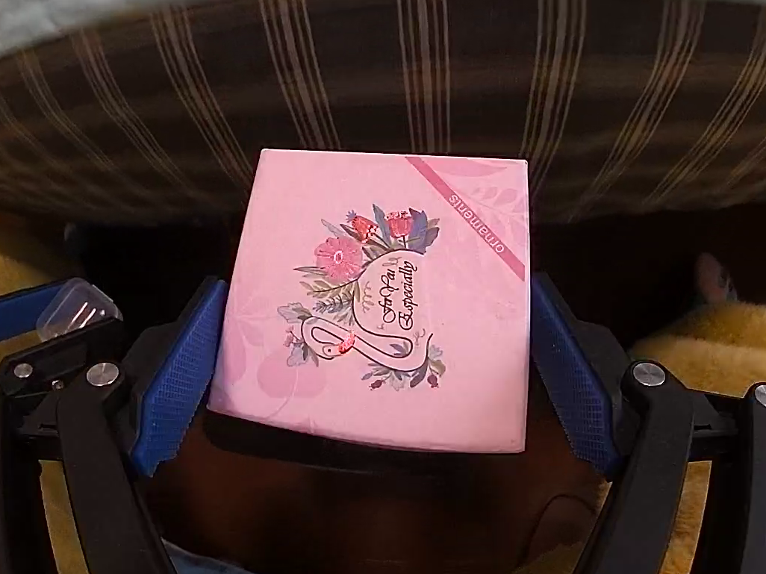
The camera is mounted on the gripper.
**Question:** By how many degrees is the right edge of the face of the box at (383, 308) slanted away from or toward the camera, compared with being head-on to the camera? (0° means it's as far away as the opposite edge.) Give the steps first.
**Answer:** Normal (right, down, forward): [-0.12, -0.27, -0.96]
Result: 7° toward.

